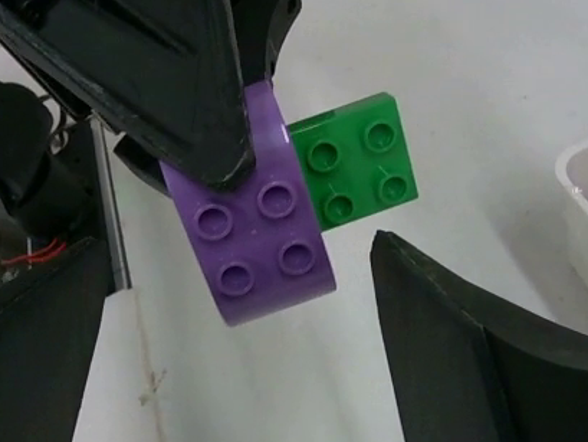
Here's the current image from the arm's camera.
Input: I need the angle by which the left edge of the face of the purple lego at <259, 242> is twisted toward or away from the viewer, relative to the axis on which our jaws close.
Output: Toward by 2 deg.
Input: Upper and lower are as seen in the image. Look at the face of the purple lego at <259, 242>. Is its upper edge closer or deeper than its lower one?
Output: Closer.
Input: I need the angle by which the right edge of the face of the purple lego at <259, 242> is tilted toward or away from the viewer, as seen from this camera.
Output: Away by 2 deg.
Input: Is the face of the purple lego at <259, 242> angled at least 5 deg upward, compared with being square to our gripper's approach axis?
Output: Yes.
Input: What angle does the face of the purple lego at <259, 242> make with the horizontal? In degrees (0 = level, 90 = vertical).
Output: 57 deg.
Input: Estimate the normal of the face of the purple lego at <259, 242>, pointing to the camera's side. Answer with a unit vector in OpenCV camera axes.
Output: x=0.09, y=0.42, z=-0.90
